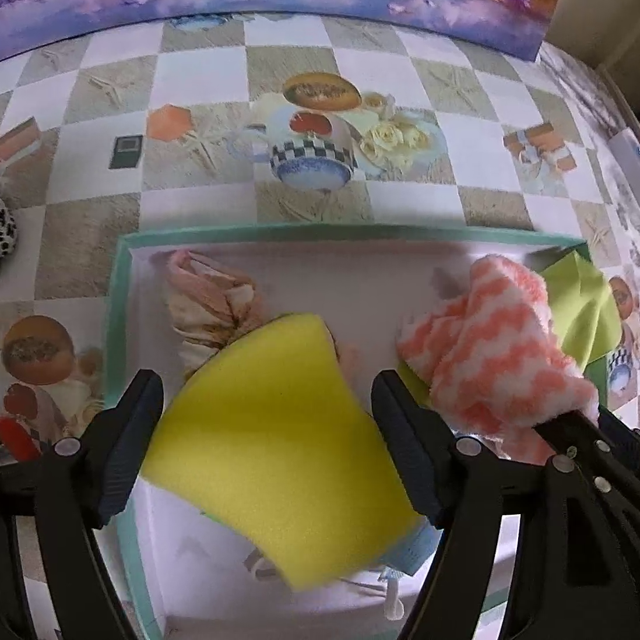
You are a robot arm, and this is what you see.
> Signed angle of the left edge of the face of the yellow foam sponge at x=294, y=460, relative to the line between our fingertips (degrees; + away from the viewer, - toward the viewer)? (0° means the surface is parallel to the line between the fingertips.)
-1
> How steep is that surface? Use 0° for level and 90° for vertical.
11°
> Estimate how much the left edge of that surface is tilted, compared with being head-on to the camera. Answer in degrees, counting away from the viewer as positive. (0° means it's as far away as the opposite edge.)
-7
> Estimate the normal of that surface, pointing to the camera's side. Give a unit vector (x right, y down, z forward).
[0.18, -0.32, -0.93]
